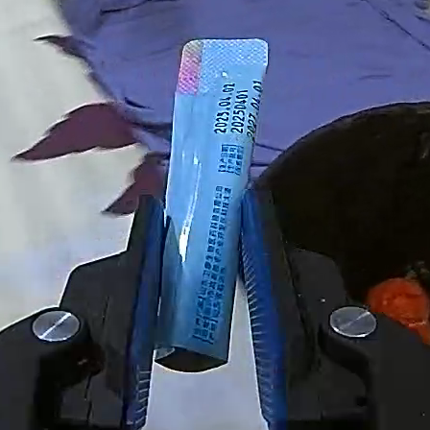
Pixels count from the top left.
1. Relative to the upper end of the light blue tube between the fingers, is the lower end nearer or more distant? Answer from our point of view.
Nearer
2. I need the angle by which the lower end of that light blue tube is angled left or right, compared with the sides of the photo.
6° left
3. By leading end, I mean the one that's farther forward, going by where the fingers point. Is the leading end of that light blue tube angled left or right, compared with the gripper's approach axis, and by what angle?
7° right
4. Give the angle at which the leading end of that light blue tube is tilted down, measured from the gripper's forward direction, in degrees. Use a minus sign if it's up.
-33
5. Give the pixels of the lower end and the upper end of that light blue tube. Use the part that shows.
x=190, y=372 and x=225, y=35
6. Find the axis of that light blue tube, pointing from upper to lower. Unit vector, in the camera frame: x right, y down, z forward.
(-0.08, 0.88, -0.46)
